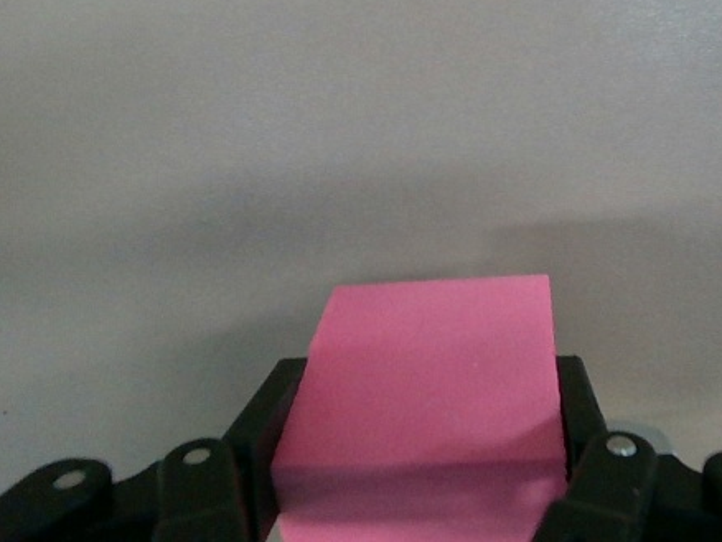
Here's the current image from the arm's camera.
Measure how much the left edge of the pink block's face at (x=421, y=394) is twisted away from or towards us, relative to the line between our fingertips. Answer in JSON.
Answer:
{"direction": "away", "degrees": 5}
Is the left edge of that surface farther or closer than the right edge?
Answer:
farther
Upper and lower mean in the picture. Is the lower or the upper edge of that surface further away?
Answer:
upper
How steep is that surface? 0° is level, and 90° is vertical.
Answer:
69 degrees
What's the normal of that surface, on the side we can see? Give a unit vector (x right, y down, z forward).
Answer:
x=-0.18, y=-0.80, z=-0.57
